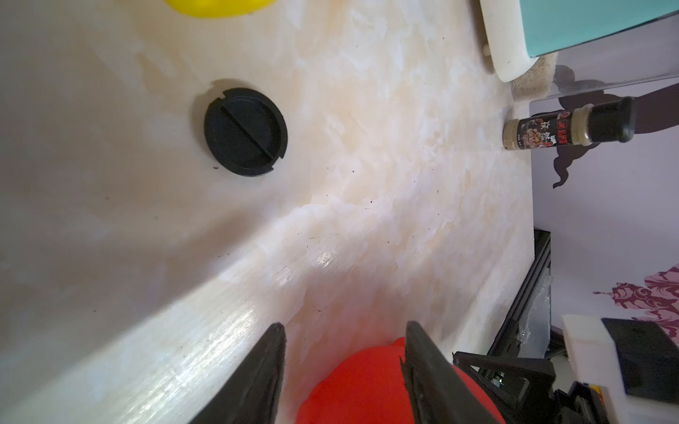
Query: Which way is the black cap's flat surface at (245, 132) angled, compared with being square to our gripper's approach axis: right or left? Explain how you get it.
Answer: Normal (right, down, forward): x=0.53, y=0.22, z=-0.82
Fingers: x=0.01, y=-0.48, z=0.88
Result: right
